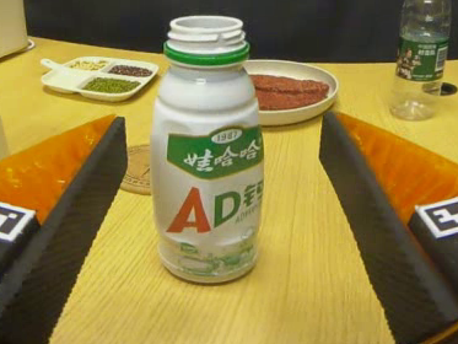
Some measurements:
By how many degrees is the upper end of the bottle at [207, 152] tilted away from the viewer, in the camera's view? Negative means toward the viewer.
-32
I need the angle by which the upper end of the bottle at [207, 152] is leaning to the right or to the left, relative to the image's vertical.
to the right by 2°
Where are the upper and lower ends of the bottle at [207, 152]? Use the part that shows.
[212, 16] and [203, 284]
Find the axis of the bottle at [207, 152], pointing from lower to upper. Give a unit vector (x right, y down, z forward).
x=0.04, y=-0.86, z=-0.50
